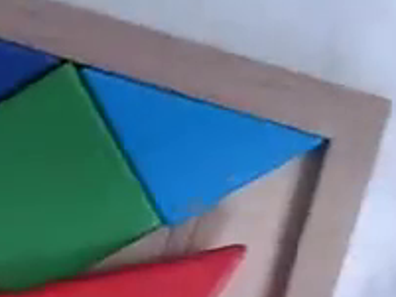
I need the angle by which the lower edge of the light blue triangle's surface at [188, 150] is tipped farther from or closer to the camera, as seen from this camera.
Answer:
Farther by 2 deg.
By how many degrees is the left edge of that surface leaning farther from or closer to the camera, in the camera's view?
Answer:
Farther by 4 deg.
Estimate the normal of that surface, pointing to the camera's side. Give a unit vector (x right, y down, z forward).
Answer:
(-0.06, 0.04, -1.00)
